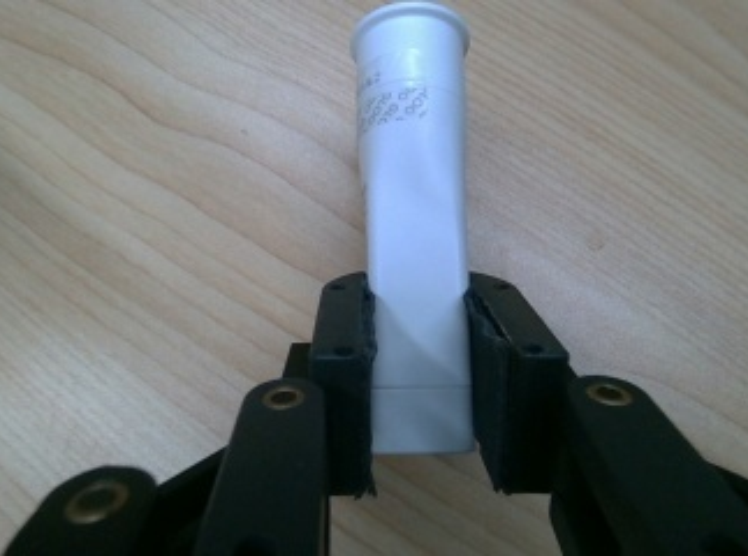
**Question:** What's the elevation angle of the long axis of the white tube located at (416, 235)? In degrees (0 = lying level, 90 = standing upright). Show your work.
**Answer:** Ends: upper (405, 2); lower (426, 453)
Axis, lower to upper (right, down, forward): [-0.04, -1.00, 0.07]
Up: [0.04, -0.26, -0.97]
Result: 11 deg

